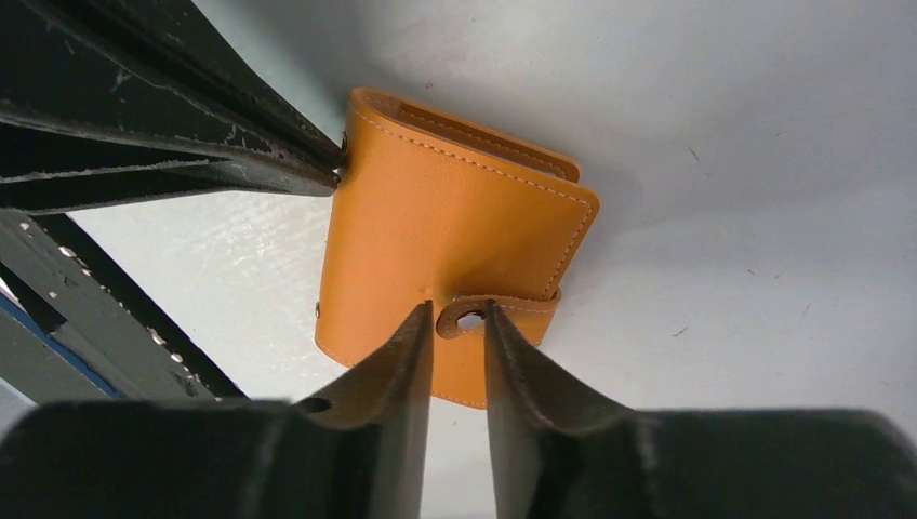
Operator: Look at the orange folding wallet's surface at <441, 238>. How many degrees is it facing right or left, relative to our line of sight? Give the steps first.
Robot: Normal (right, down, forward): x=-0.20, y=0.51, z=-0.84
Result: left by 15 degrees
